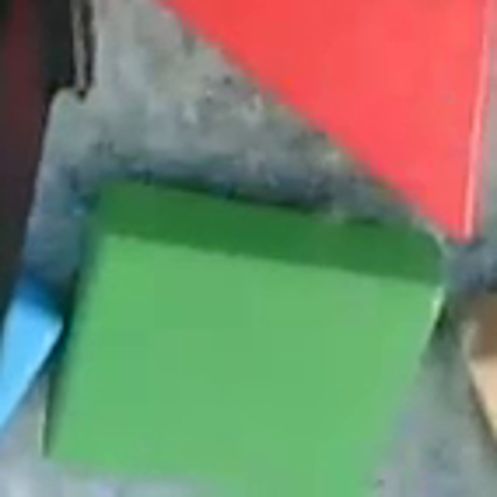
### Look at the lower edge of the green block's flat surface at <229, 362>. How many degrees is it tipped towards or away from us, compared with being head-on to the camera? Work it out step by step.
Normal (right, down, forward): [0.02, 0.73, -0.68]
Result: 50 degrees away from us

